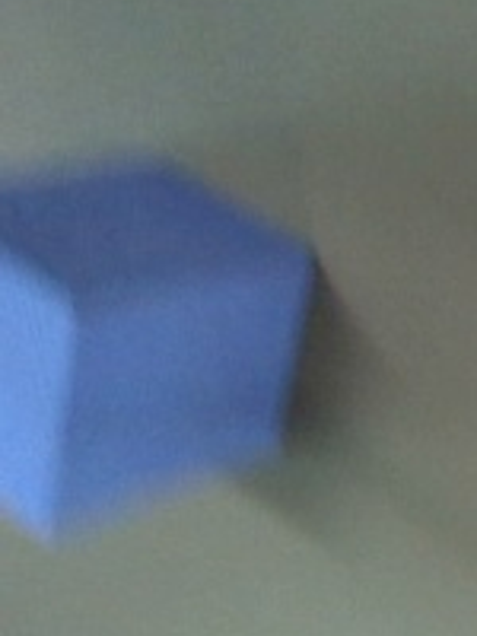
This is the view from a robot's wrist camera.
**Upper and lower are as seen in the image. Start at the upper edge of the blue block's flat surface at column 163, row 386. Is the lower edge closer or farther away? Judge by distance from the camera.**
farther away

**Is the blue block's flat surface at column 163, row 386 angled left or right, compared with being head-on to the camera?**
right

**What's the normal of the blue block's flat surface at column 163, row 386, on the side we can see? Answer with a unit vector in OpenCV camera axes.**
[0.62, 0.46, -0.64]

